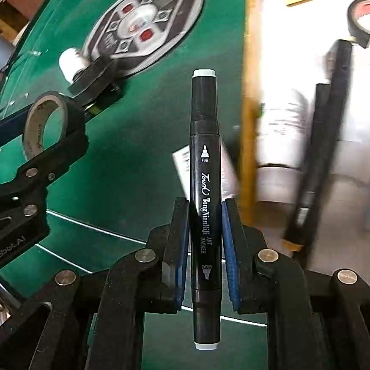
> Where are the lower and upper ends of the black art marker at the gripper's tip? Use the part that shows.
(207, 350) and (204, 69)
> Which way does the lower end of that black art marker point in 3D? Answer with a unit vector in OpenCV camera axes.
x=0.00, y=1.00, z=-0.07
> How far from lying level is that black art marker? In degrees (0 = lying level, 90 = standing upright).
8°.
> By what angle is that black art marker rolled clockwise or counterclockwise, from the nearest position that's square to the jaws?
Counterclockwise by 1°.
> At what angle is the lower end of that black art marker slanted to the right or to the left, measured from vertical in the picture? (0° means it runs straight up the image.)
To the right by 1°.
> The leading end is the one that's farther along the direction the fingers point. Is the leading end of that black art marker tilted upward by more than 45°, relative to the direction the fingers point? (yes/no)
Yes.
